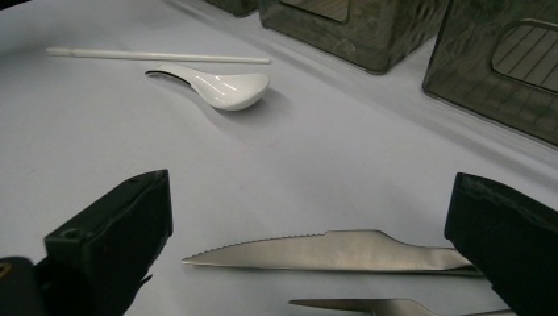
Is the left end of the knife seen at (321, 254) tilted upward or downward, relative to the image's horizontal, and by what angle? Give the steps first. Ends: left (184, 255); right (476, 253)
Result: 0°
